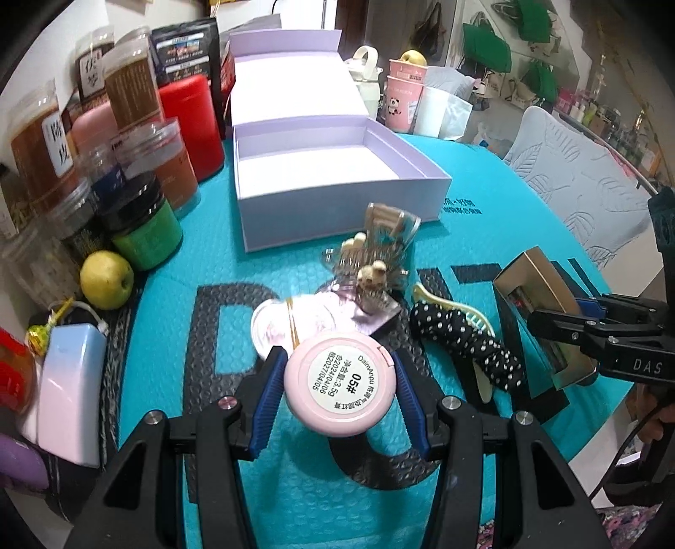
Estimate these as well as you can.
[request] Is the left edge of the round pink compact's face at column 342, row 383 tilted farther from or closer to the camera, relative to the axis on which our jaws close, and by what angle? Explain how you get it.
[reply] Normal (right, down, forward): x=0.04, y=-0.58, z=-0.81
Line between the fingertips: x=1.00, y=0.01, z=0.02
Result: closer to the camera by 2 degrees
